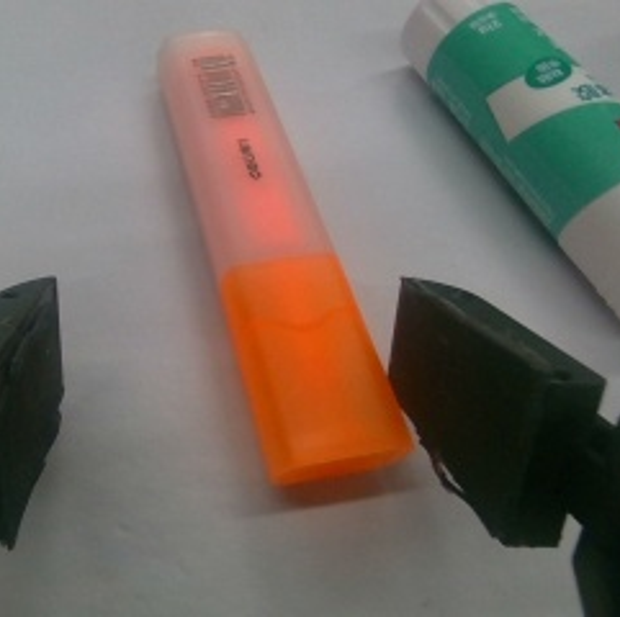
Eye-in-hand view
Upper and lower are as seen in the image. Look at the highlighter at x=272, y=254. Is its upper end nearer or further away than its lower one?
Further away.
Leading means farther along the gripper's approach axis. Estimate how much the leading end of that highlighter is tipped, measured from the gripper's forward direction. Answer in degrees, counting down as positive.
-41
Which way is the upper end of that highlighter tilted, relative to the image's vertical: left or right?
Left.
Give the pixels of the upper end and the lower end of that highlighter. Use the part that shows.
x=199, y=26 and x=341, y=476
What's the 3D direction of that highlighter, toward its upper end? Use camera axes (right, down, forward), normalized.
[-0.28, -0.85, 0.46]
